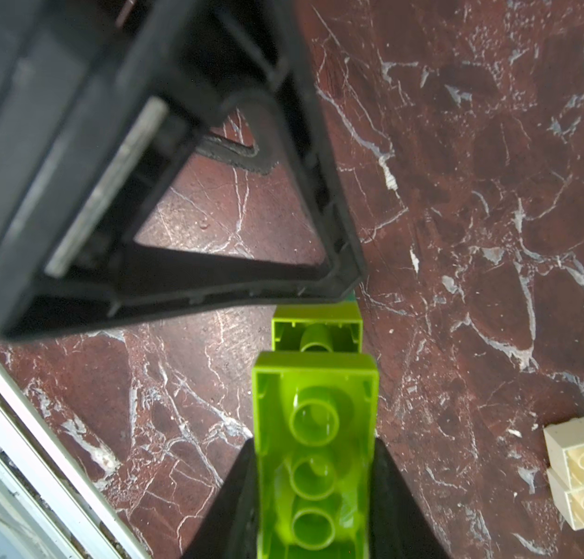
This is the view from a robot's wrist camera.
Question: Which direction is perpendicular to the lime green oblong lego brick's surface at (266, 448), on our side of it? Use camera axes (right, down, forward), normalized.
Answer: x=-0.08, y=0.07, z=-0.99

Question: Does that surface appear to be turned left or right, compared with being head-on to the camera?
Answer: Left

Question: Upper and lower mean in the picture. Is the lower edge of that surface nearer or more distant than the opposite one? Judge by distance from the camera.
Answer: More distant

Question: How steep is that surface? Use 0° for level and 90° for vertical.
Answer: 10°

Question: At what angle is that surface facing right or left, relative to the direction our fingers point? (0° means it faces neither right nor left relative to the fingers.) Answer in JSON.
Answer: {"direction": "left", "degrees": 1}

